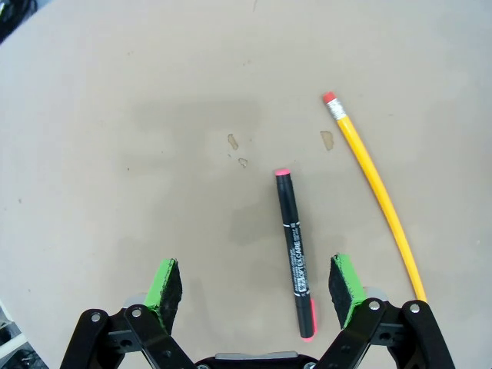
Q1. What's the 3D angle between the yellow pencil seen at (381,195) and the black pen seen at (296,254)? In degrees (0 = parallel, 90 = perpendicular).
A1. 21 degrees

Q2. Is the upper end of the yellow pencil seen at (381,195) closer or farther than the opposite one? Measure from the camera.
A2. Closer

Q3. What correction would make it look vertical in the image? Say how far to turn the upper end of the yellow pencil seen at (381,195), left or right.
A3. Turn it 25 degrees right

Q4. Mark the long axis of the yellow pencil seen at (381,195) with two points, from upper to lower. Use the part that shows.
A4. (327,93) and (423,302)

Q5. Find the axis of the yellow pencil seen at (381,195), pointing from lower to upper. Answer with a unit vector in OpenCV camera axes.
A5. x=-0.54, y=-0.83, z=-0.14

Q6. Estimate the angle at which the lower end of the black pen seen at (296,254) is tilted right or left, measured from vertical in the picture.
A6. 9 degrees right

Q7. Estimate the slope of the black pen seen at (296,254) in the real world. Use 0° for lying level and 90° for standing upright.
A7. 0 degrees

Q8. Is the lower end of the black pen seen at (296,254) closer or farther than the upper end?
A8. Farther

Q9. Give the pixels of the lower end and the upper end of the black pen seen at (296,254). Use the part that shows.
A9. (308,341) and (281,169)

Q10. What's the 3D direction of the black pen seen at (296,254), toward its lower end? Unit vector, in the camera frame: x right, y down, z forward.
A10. x=0.20, y=0.96, z=0.17

